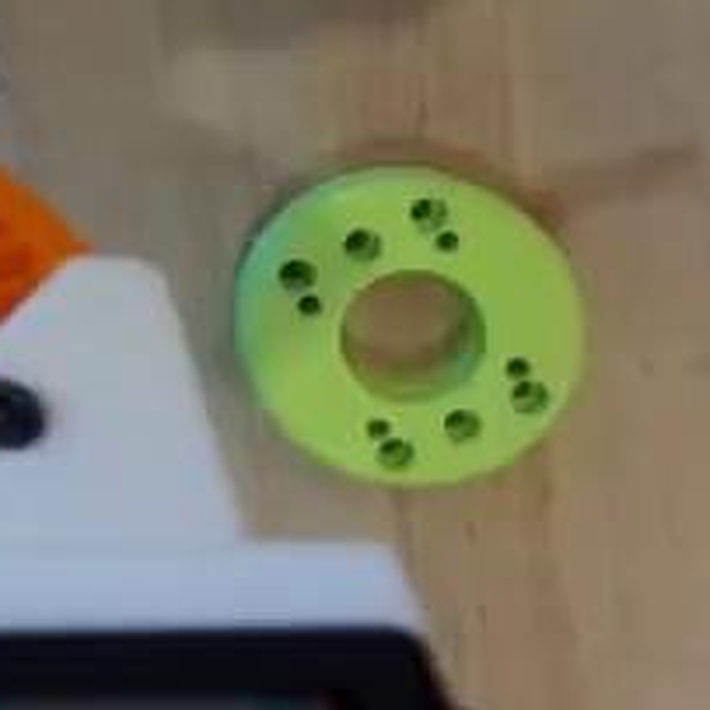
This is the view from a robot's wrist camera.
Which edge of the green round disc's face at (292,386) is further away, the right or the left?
right
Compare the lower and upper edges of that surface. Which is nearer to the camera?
upper
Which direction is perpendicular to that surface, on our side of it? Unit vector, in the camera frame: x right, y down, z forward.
[0.22, 0.31, -0.92]
